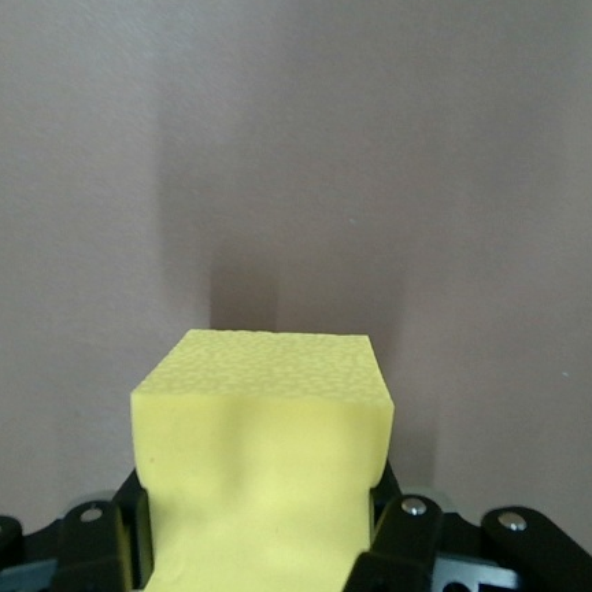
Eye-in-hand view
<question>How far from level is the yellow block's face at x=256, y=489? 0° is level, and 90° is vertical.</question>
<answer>4 deg</answer>
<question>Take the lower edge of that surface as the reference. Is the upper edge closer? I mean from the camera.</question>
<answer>yes</answer>
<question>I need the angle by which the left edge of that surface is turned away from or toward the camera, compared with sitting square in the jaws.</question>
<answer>0 deg</answer>
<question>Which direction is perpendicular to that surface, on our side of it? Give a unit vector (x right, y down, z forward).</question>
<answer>x=0.00, y=0.16, z=-0.99</answer>
